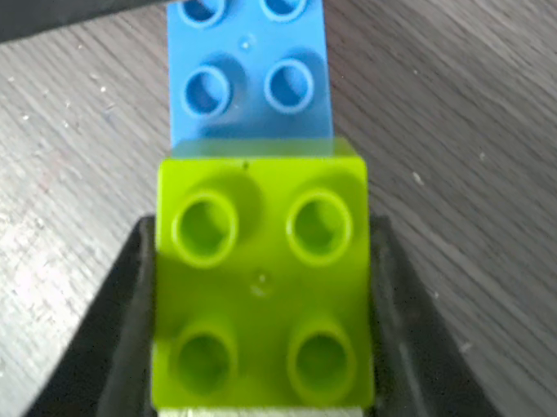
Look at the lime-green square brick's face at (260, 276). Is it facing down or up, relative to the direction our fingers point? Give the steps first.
Normal (right, down, forward): (-0.06, 0.21, -0.98)
Fingers: (0.01, -0.78, 0.62)
Result: up
